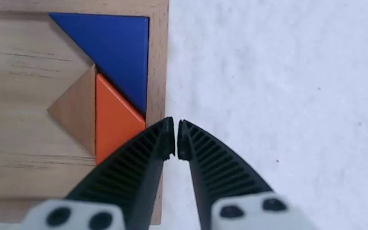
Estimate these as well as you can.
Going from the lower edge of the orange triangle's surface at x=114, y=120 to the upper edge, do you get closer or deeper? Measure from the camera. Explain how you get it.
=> Normal (right, down, forward): [0.00, 0.22, -0.97]
Result: closer
